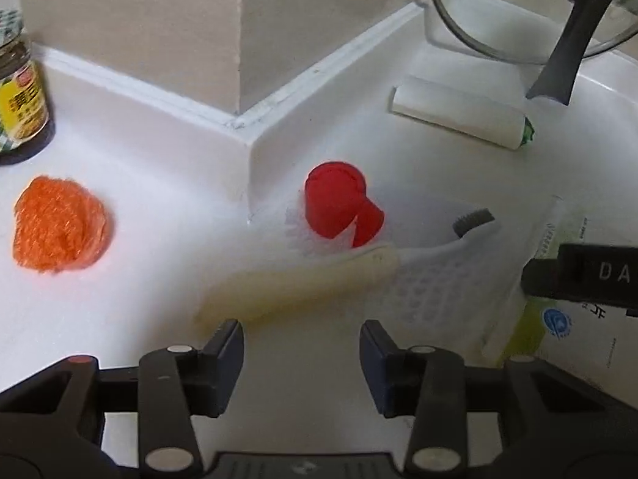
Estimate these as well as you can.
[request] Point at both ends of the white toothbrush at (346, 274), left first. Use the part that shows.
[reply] (192, 310) and (498, 232)
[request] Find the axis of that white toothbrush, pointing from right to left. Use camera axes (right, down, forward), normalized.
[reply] x=-0.95, y=0.22, z=-0.24
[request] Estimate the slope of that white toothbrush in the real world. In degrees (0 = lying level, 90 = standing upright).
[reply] 4 degrees
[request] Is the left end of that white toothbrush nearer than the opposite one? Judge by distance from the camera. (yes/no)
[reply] yes
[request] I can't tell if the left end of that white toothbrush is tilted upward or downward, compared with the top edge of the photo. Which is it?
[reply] down
